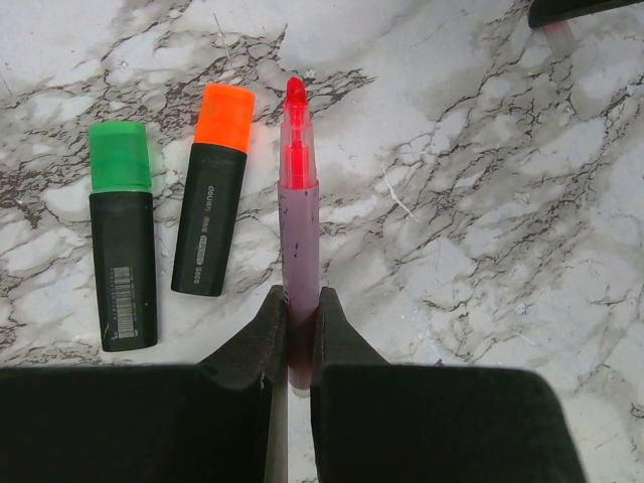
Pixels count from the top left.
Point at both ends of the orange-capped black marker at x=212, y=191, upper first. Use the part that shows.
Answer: x=229, y=84 and x=196, y=294
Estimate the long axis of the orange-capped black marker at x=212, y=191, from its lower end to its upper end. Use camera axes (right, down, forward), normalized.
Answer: [0.13, -0.99, 0.09]
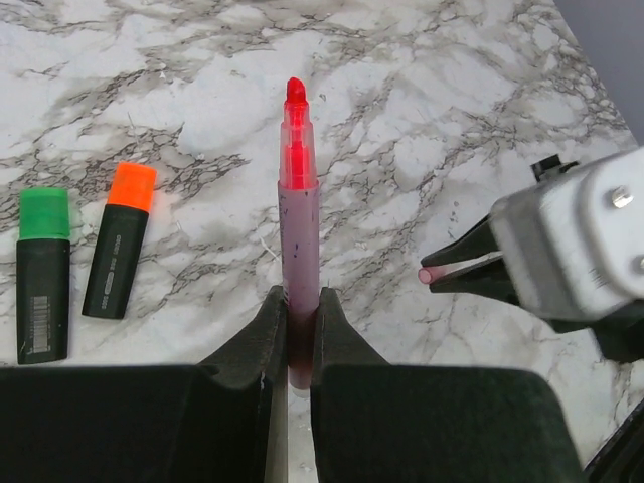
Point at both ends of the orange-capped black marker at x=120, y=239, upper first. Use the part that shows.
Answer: x=139, y=164 and x=100, y=317
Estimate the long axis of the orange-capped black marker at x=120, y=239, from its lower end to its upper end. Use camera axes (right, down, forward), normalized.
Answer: [0.10, -0.95, 0.29]
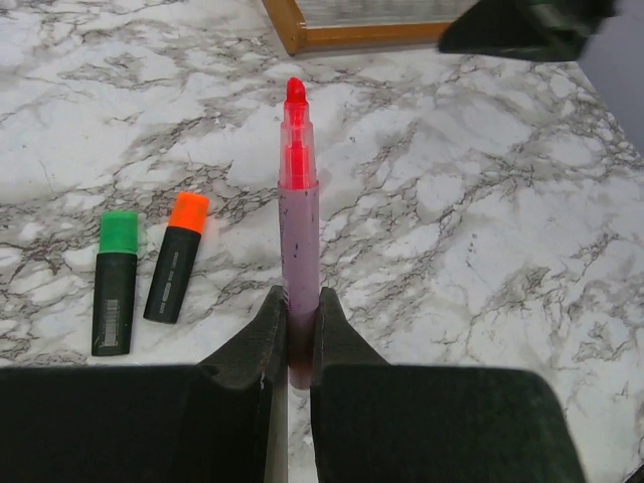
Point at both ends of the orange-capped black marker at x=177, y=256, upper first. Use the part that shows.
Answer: x=197, y=194 and x=157, y=321
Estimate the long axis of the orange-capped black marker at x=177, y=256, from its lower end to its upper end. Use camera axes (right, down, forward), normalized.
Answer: [0.17, -0.91, 0.37]
